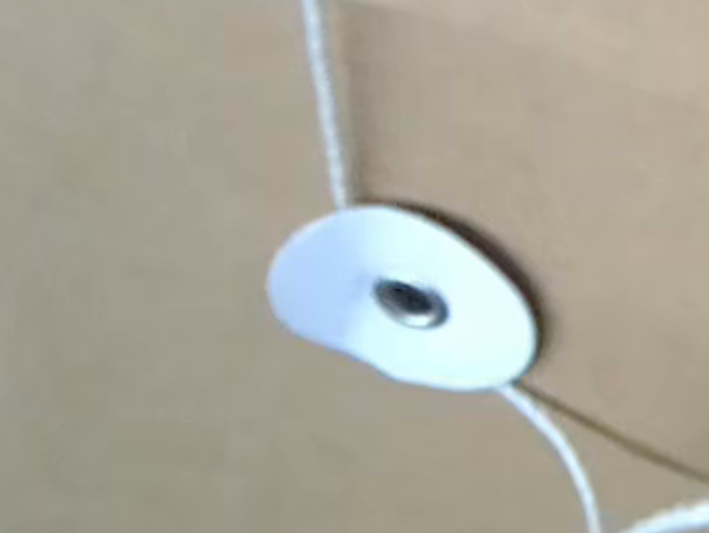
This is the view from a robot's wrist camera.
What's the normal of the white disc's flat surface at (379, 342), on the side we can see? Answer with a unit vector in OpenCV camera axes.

[-0.57, 0.67, -0.47]

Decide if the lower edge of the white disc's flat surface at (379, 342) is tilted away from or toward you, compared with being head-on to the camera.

Away

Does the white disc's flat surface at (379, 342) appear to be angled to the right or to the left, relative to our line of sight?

Left

